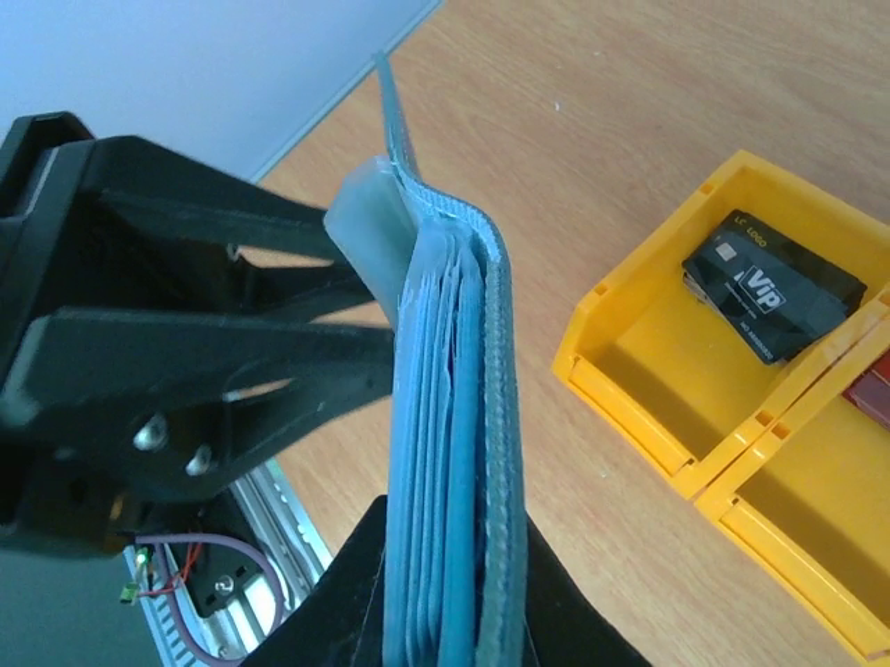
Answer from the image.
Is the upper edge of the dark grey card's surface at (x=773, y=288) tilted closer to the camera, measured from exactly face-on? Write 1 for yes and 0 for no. 0
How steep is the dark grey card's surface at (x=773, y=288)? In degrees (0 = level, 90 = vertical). 0°.
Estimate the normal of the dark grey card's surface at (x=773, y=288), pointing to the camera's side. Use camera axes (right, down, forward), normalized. (-0.35, -0.30, -0.89)
